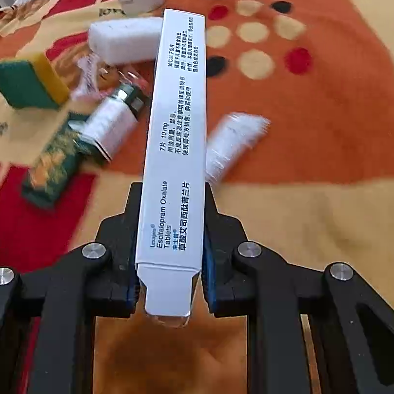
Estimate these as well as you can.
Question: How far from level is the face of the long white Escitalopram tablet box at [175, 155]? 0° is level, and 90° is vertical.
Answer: 30 deg

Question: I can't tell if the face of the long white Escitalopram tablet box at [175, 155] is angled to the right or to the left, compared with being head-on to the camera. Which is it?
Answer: right

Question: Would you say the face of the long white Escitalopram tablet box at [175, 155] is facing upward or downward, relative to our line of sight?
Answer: up

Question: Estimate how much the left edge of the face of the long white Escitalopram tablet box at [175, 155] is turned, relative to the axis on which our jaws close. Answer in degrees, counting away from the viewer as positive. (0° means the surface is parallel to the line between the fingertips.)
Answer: -7

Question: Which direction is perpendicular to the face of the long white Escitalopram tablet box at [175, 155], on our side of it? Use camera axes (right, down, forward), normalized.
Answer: [0.23, -0.27, -0.93]

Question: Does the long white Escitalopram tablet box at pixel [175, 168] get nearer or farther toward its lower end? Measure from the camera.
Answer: nearer

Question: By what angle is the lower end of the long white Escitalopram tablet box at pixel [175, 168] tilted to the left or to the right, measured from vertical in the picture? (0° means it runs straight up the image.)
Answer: left by 4 deg

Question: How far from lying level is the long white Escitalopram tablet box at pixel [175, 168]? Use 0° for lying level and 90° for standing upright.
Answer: 10 deg

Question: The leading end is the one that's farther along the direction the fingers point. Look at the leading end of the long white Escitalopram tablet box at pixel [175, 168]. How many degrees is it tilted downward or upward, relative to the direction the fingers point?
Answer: up by 43 deg

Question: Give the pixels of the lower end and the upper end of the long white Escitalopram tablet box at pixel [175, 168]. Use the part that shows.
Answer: [161, 325] and [186, 10]

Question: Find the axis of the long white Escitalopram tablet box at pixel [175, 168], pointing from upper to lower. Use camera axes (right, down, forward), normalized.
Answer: [-0.04, 0.95, -0.30]

